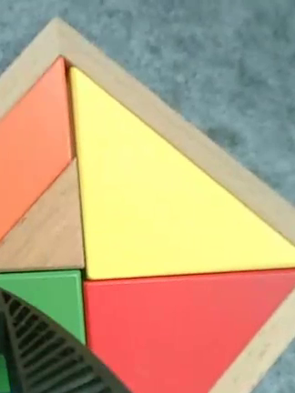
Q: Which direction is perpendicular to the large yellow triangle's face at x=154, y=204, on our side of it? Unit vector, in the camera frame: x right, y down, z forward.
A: x=0.30, y=-0.17, z=-0.94
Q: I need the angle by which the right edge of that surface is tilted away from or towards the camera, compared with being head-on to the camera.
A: Away by 18 deg
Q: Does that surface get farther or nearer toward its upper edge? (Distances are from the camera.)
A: Farther
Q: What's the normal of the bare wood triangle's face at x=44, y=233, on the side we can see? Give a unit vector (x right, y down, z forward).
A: x=0.28, y=-0.16, z=-0.95
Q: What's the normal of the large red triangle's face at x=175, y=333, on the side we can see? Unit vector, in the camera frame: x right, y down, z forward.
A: x=0.31, y=-0.15, z=-0.94
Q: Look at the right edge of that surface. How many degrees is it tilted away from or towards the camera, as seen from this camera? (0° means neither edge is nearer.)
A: Away by 21 deg
